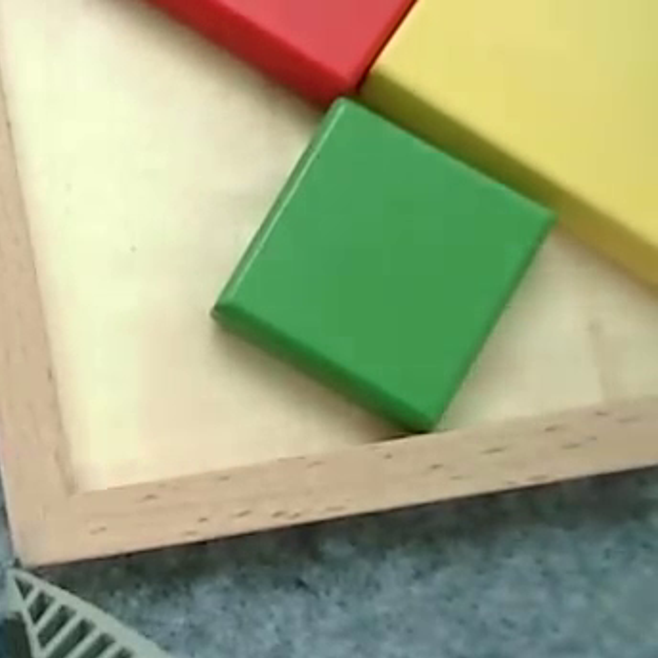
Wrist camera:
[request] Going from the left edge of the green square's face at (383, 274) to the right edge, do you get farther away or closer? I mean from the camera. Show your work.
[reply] Normal (right, down, forward): x=0.25, y=-0.20, z=-0.95
Result: Farther away
